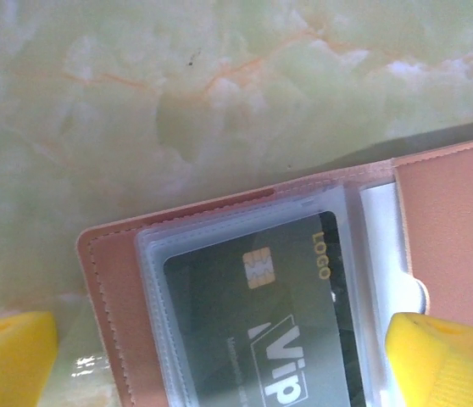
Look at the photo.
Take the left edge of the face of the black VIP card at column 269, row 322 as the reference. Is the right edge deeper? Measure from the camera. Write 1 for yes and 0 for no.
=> 1
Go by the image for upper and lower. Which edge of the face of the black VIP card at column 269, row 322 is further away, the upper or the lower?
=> lower
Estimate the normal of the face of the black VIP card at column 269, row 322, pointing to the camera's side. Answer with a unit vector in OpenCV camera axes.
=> (0.31, 0.11, -0.94)
